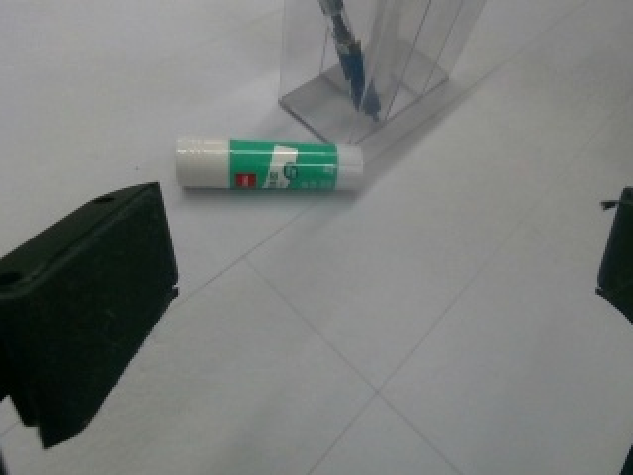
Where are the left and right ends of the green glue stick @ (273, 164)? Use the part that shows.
(176, 160) and (362, 168)

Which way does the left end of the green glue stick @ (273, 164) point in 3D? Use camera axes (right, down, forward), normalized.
[-0.98, 0.00, -0.17]

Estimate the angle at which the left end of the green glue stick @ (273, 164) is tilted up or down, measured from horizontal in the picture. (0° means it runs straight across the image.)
2 degrees up

